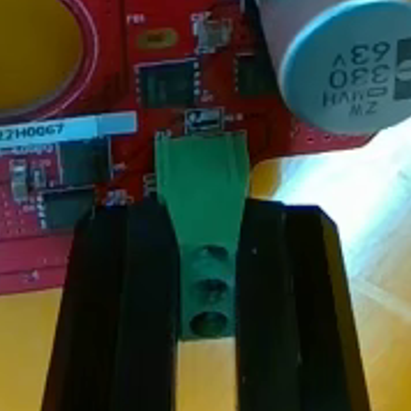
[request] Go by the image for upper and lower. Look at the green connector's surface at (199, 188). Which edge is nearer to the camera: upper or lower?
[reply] the lower edge
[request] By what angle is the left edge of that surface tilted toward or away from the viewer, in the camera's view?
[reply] 2° toward the viewer
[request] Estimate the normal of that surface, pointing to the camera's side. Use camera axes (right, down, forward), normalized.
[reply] (0.04, -0.33, -0.94)
